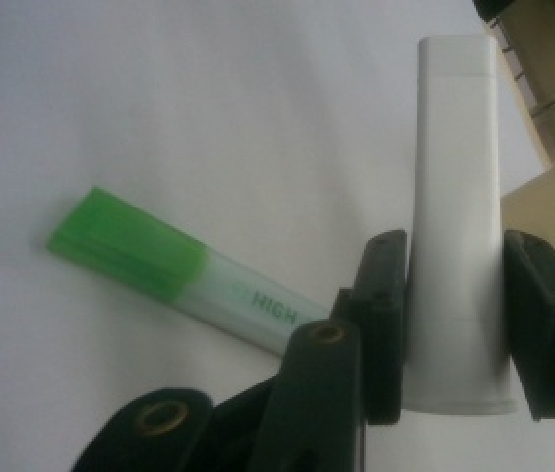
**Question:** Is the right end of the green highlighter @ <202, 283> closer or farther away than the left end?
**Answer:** Farther away.

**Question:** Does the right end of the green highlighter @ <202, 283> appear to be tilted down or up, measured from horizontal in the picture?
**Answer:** Down.

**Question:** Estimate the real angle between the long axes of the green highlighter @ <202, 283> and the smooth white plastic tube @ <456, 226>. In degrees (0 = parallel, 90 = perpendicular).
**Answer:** 70°.

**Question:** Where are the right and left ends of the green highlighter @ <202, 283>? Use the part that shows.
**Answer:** <313, 337> and <67, 217>

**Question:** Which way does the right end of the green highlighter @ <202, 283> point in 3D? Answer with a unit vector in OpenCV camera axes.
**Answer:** x=0.82, y=0.52, z=0.25

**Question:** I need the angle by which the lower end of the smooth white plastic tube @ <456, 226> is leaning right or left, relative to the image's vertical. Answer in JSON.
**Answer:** {"direction": "left", "degrees": 1}

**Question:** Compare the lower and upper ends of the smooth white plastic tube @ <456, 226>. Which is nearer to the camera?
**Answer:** Lower.

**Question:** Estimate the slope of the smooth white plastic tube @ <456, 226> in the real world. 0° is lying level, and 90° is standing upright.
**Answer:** 15°.

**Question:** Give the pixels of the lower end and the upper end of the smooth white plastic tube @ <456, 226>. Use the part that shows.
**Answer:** <453, 413> and <459, 37>

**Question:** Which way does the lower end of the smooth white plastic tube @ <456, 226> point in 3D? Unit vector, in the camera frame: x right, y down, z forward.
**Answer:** x=-0.12, y=0.97, z=-0.23

